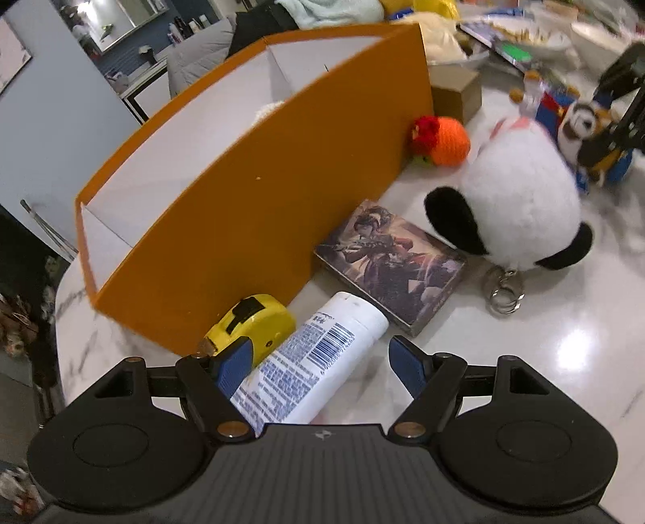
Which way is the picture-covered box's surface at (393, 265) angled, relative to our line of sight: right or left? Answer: Left.
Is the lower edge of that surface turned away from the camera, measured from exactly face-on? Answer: No.
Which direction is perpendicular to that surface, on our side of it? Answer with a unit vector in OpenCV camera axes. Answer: [-0.32, -0.51, -0.80]
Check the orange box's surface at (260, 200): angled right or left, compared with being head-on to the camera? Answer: Right.
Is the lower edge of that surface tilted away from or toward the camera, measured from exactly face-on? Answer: Away from the camera.
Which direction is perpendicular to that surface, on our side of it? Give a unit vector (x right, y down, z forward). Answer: [0.69, 0.43, -0.59]
